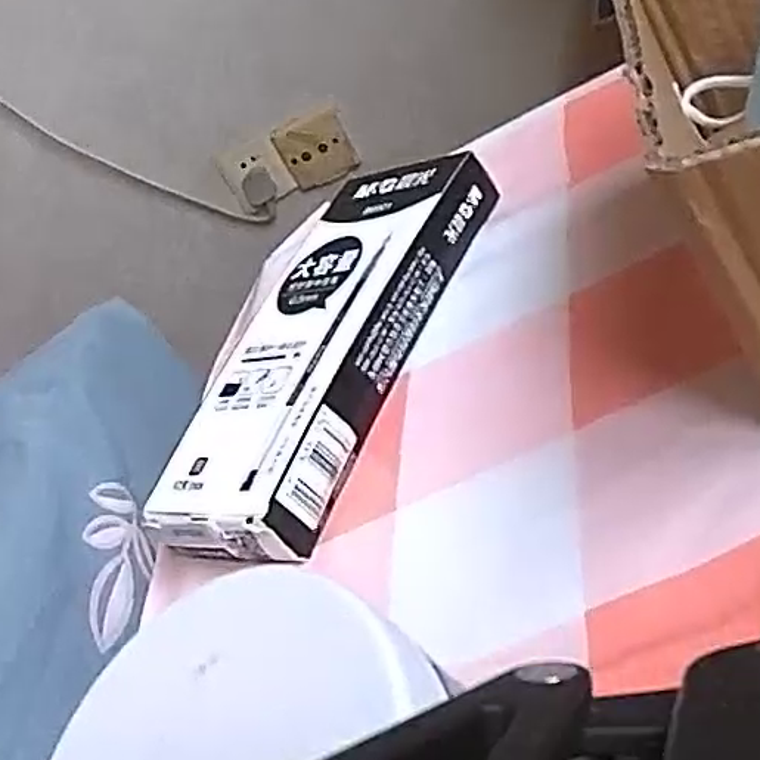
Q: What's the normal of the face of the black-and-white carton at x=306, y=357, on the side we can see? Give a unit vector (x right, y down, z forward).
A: [-0.55, -0.66, -0.51]
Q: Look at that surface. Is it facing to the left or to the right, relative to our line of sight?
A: to the left
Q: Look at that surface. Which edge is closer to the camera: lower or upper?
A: the lower edge
